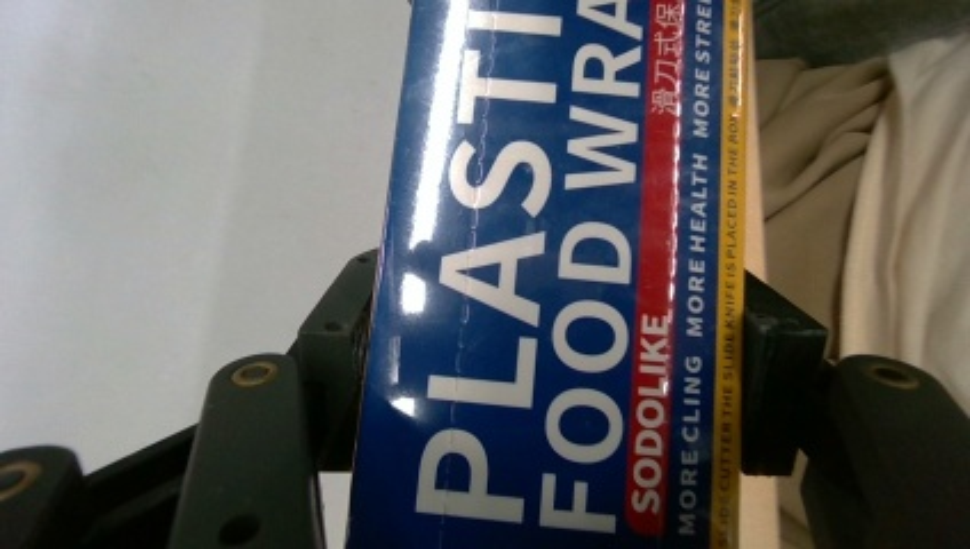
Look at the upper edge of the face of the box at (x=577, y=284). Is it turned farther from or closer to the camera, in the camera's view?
Farther from the camera
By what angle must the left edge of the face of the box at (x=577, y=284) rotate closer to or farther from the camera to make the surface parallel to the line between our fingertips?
Turn it closer to the camera by 3°
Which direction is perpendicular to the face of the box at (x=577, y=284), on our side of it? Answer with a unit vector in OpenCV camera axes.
(-0.05, -0.18, -0.98)
